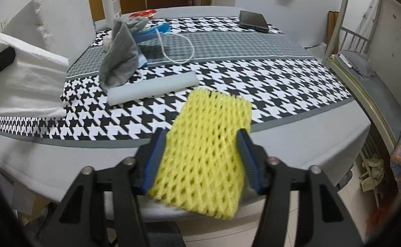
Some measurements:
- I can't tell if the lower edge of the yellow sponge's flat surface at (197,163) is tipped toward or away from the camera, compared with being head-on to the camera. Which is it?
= Toward the camera
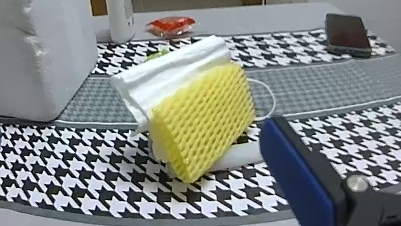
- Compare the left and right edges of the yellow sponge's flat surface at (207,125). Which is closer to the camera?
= The left edge
